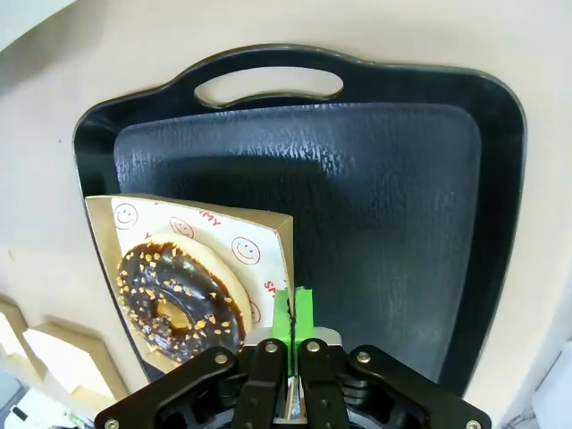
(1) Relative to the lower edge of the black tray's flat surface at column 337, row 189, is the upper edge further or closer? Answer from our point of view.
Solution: Closer.
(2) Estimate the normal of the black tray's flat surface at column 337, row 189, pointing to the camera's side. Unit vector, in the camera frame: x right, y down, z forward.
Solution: x=-0.19, y=0.35, z=-0.92
